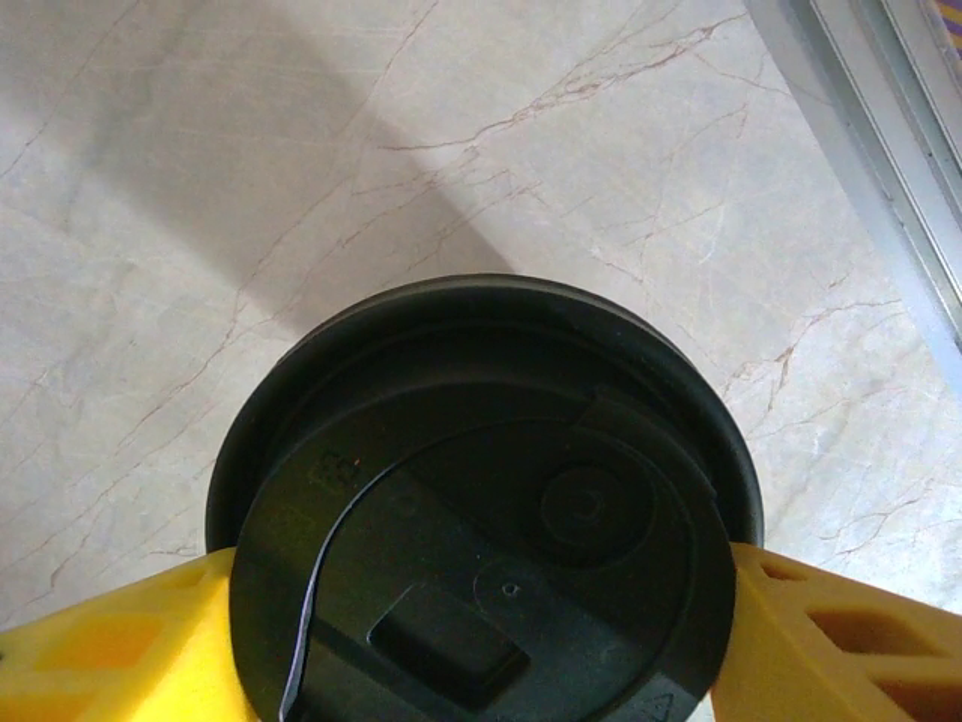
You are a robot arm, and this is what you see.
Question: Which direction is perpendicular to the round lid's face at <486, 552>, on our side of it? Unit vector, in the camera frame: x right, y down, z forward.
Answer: [0.04, 0.20, -0.98]

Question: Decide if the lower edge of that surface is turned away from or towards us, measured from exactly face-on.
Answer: away

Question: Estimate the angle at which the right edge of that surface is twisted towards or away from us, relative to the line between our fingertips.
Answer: away by 2 deg

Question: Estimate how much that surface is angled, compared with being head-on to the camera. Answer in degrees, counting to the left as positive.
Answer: -3

